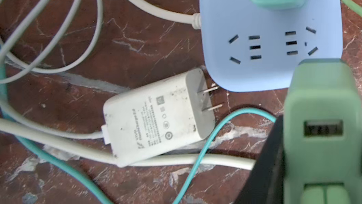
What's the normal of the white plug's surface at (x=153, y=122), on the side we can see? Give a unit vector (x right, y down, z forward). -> [-0.48, 0.28, -0.83]
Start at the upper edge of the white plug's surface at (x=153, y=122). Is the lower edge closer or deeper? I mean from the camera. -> Deeper.
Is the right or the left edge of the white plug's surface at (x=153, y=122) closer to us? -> The right edge.
